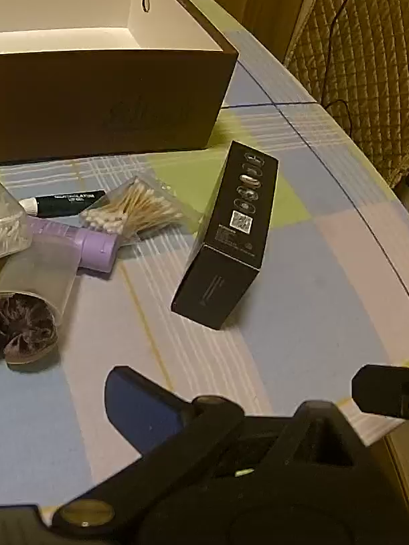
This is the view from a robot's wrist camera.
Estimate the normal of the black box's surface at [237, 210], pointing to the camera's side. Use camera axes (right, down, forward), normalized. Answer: (0.32, -0.58, -0.75)
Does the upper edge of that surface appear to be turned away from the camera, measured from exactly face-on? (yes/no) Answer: yes
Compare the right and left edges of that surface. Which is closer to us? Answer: left
